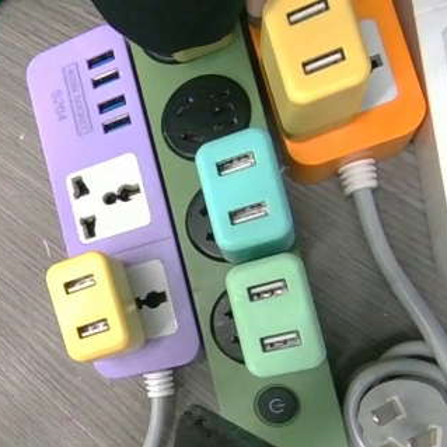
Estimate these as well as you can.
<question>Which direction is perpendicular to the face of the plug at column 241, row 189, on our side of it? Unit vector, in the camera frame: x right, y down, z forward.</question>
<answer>x=-0.12, y=-0.15, z=-0.98</answer>
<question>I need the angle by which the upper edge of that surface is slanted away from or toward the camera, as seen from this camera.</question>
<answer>11 degrees away</answer>
